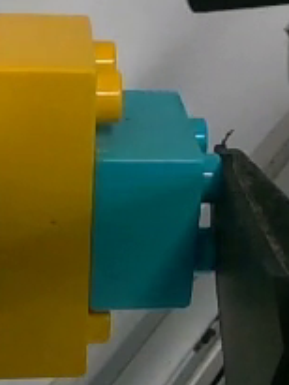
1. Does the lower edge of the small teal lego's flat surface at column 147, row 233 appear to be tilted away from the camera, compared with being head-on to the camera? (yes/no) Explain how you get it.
Normal (right, down, forward): [0.11, 0.48, -0.87]
Result: Yes.
